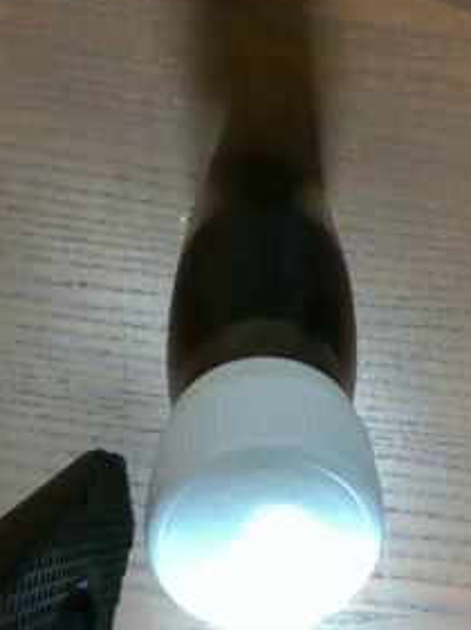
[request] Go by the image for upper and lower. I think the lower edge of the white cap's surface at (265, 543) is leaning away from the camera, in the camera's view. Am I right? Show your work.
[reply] Normal (right, down, forward): [-0.03, 0.45, -0.89]
Result: yes
